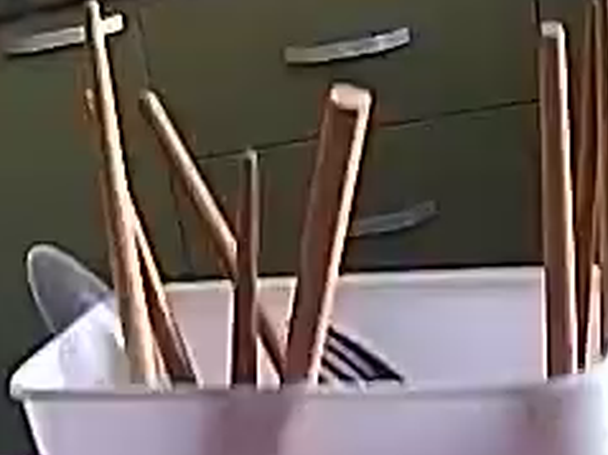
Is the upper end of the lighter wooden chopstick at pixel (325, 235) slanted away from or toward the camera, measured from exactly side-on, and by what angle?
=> Toward the camera by 32 degrees.
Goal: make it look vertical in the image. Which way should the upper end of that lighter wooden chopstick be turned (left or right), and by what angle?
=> Turn it left by 10 degrees.
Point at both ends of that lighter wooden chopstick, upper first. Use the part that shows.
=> (351, 85) and (299, 385)
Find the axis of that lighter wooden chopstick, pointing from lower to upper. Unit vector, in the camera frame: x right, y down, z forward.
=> (0.14, -0.84, -0.53)
